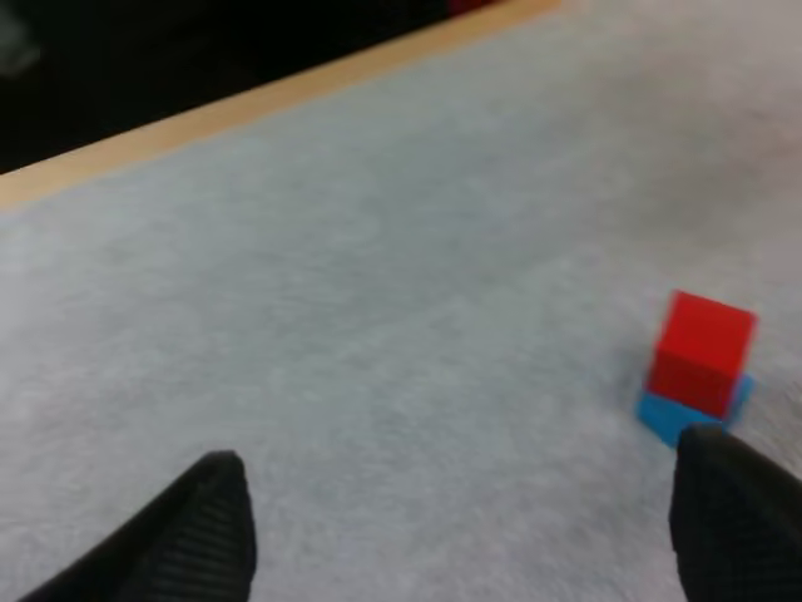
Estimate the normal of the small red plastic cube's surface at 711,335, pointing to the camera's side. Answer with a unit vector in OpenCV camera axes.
(-0.17, -0.57, -0.80)
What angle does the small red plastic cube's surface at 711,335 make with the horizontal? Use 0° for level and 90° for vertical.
1°
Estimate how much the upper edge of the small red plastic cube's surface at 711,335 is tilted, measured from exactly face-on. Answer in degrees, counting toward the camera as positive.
-33
